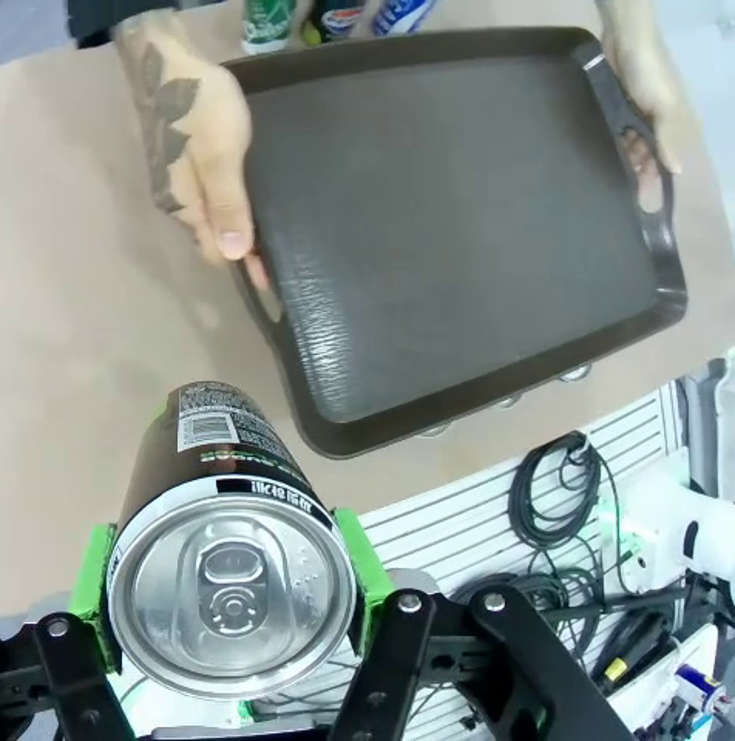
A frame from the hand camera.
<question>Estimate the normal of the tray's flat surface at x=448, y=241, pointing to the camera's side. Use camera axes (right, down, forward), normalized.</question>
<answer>(0.28, 0.01, -0.96)</answer>
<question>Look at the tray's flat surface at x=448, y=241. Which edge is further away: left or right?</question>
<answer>the right edge</answer>
